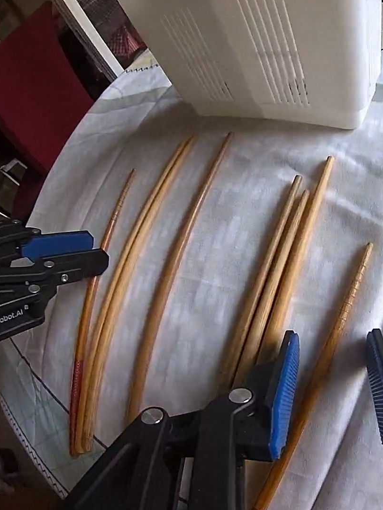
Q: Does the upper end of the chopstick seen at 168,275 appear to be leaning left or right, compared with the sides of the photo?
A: Right
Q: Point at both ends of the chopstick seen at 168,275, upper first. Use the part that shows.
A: 233,133 and 130,425
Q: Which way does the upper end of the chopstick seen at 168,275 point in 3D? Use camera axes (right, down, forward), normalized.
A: x=0.36, y=-0.92, z=0.13
